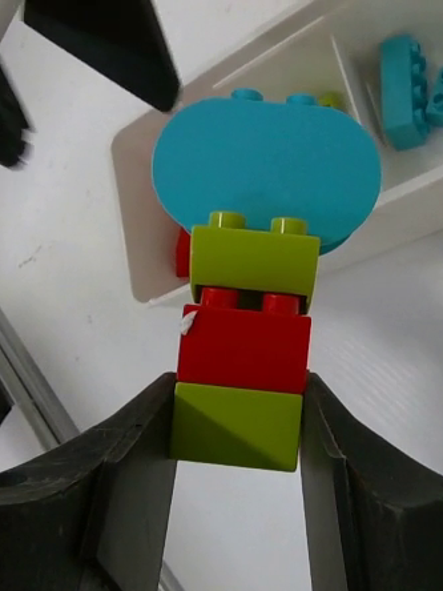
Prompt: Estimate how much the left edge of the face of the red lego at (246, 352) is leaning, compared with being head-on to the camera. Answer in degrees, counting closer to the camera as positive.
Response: -3

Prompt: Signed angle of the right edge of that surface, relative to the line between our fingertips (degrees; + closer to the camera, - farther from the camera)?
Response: 1

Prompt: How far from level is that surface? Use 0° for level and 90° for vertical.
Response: 30 deg

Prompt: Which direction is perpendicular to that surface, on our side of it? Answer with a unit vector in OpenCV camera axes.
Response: [-0.10, -0.06, -0.99]

